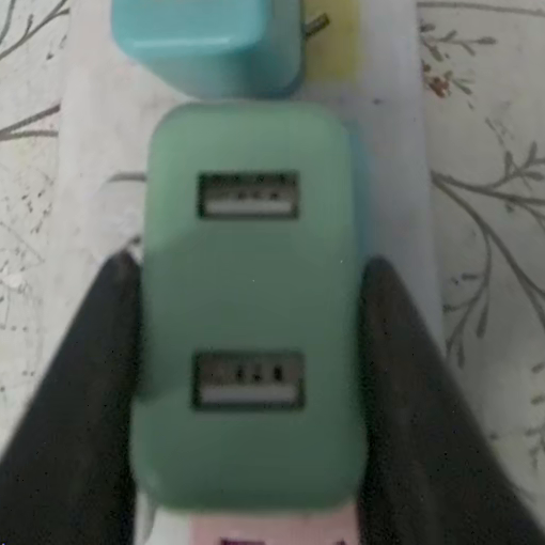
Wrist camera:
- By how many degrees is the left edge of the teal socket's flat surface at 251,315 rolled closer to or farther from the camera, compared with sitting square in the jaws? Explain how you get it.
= Normal (right, down, forward): [0.01, 0.04, -1.00]
Line between the fingertips: [1.00, -0.01, 0.03]
Result: farther by 1°
